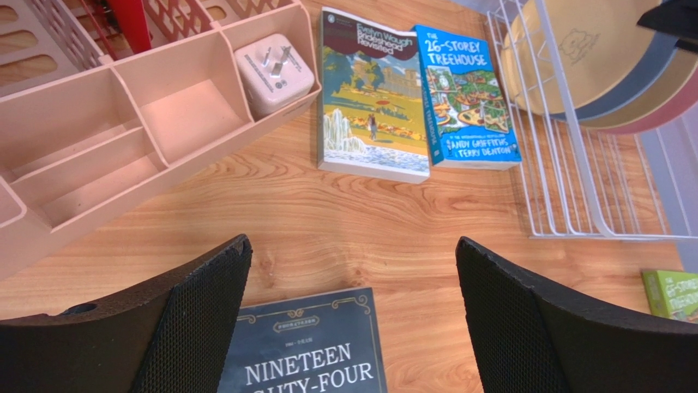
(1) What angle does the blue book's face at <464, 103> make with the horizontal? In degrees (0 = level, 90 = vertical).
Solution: 3 deg.
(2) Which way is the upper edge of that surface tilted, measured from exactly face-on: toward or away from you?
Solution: Away.
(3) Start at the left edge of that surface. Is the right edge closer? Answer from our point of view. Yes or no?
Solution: No.
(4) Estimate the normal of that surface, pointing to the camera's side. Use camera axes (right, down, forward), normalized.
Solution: [0.38, -0.30, -0.88]
